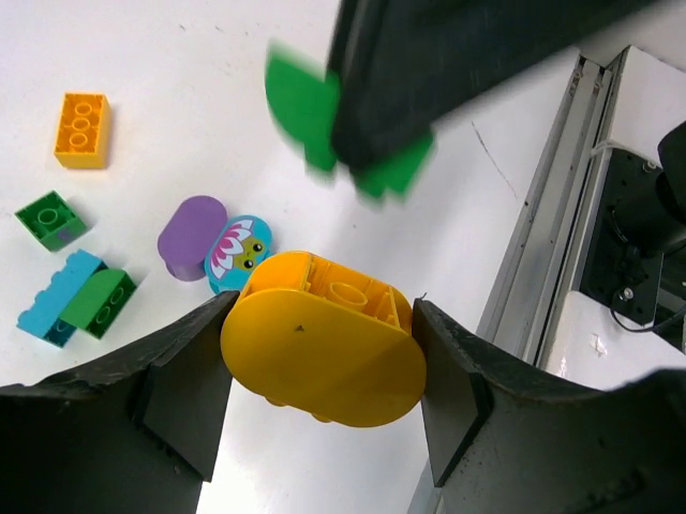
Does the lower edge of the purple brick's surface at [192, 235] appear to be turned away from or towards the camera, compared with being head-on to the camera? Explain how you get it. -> Normal (right, down, forward): x=0.18, y=-0.41, z=-0.90
Result: towards the camera
